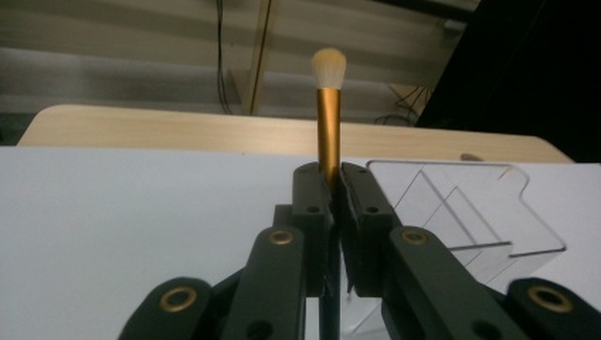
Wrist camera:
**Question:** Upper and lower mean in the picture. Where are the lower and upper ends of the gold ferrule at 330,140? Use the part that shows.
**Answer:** 330,191 and 330,88

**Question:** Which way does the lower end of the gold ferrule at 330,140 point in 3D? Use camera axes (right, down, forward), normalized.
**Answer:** (0.01, 1.00, 0.09)

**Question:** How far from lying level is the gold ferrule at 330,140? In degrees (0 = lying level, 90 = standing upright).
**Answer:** 50°

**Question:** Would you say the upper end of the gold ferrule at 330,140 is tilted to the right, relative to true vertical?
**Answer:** no

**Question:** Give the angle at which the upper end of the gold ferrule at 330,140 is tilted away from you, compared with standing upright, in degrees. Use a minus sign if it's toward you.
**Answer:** 34

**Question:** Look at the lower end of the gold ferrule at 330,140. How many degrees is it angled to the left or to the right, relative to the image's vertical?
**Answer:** 0°

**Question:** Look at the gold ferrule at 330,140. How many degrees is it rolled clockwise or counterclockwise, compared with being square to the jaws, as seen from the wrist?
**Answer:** 1° CCW

